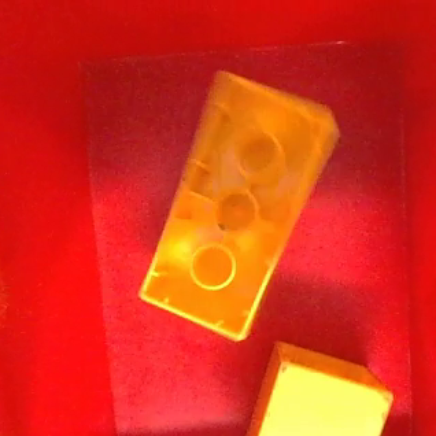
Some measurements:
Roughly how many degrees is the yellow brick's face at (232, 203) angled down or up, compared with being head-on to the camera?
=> 3° up.
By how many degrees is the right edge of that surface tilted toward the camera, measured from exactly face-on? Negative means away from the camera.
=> 4
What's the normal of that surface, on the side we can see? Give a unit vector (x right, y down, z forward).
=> x=-0.09, y=-0.02, z=-1.00
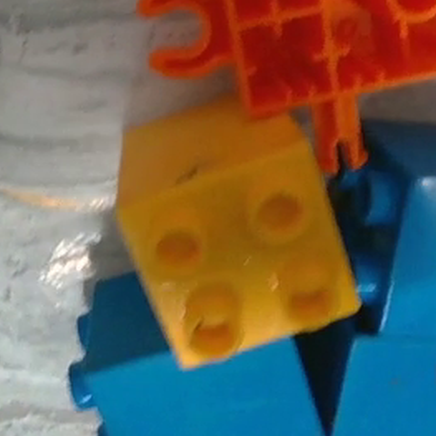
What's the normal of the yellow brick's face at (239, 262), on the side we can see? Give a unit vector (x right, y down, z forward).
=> x=0.10, y=0.41, z=-0.91
